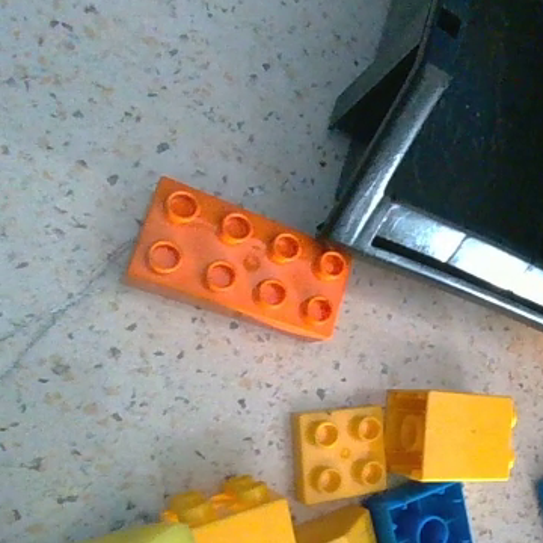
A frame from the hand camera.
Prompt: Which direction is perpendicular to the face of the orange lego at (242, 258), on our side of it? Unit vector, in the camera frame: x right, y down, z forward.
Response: (0.29, -0.11, -0.95)

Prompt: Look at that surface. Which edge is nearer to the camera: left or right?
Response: Left

